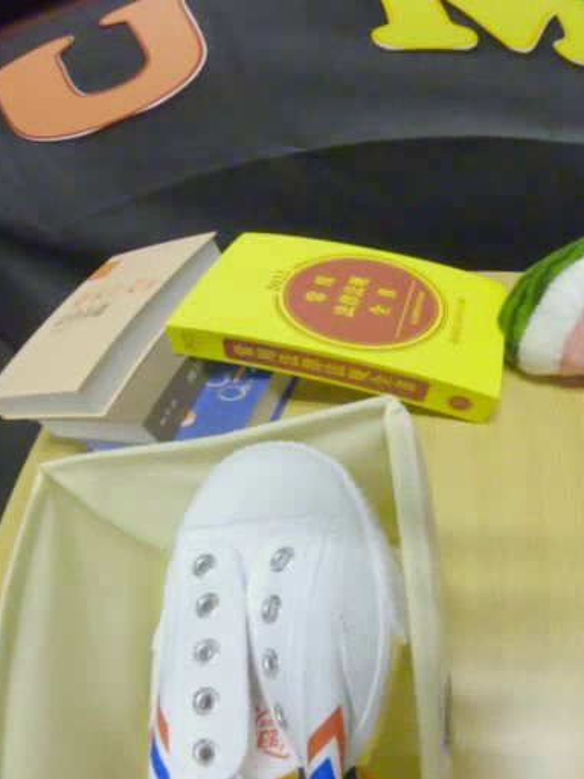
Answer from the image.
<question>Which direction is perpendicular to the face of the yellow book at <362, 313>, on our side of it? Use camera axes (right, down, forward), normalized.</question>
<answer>x=0.00, y=-0.61, z=-0.79</answer>
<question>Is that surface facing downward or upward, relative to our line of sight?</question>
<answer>up</answer>
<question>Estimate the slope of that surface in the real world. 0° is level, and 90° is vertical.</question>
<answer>18°</answer>
